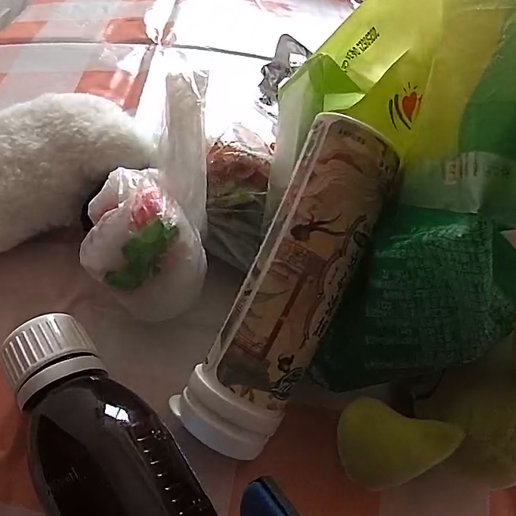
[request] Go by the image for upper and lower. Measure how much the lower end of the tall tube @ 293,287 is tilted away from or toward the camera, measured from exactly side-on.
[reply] away by 2°
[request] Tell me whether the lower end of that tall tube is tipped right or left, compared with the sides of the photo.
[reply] left
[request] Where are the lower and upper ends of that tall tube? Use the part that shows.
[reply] 210,448 and 358,121
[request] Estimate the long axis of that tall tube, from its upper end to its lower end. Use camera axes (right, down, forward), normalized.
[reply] (-0.42, 0.91, 0.01)
